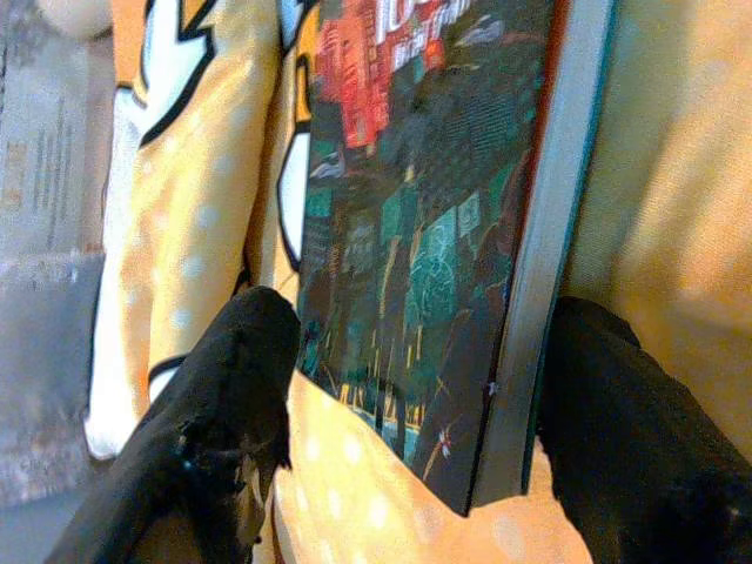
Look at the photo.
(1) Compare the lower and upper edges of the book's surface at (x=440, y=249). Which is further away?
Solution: the upper edge
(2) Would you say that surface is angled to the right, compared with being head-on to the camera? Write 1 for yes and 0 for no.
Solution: 0
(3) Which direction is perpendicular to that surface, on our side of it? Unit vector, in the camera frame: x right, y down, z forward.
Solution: [-0.91, -0.08, -0.41]
